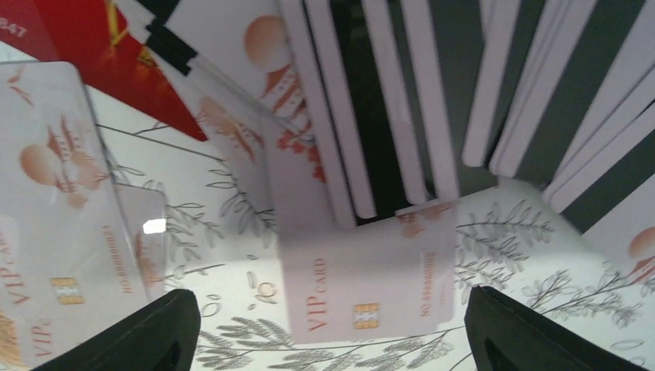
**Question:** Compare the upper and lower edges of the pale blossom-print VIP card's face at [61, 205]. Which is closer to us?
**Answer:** The upper edge.

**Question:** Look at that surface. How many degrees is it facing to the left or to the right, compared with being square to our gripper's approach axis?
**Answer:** 1 degree to the right.

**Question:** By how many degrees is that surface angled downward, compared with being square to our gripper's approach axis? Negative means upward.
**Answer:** -4

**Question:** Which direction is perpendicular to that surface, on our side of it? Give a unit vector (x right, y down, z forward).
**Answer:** x=-0.02, y=0.36, z=-0.93

